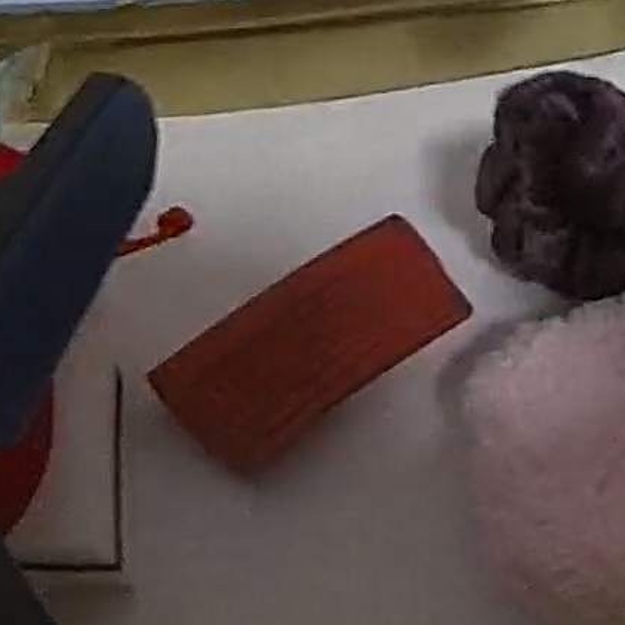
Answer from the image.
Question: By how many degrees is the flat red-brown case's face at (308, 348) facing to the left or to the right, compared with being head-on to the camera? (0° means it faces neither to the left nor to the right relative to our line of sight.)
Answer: To the left by 3 degrees.

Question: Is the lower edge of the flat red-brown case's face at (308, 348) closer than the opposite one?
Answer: Yes.

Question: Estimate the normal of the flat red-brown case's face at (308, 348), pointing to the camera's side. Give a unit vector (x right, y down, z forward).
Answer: (-0.05, -0.37, -0.93)

